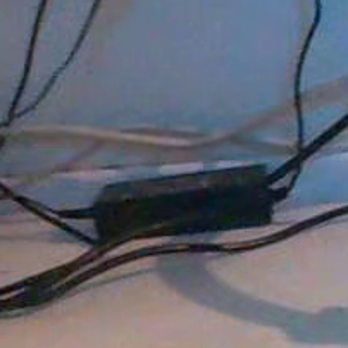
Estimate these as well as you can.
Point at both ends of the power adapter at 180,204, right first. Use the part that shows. 273,195 and 88,213
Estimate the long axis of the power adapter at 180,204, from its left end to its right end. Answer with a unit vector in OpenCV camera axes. [0.98, -0.10, -0.14]
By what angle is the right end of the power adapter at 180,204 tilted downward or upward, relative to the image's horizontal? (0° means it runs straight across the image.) 6 degrees upward
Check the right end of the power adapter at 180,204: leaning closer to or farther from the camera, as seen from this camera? Closer to the camera
